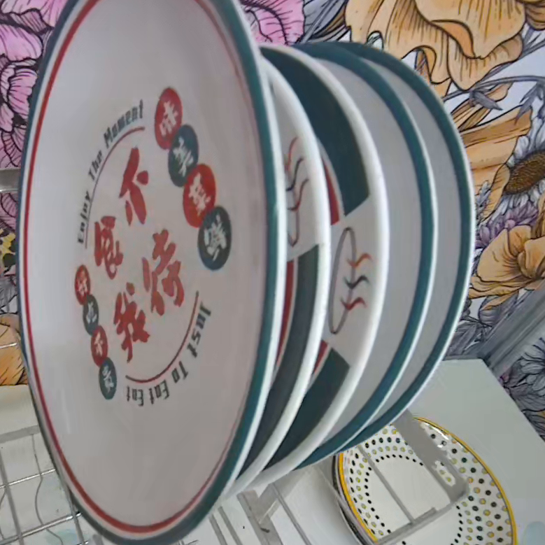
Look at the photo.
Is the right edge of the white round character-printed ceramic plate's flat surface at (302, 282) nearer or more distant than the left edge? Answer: Nearer
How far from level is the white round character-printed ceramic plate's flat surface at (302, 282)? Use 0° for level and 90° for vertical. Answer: 70°
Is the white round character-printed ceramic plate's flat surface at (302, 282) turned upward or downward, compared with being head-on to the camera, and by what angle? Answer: Up by 5°
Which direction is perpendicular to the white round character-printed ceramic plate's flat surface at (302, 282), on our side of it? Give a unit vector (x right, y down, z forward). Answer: (-0.58, -0.09, -0.81)
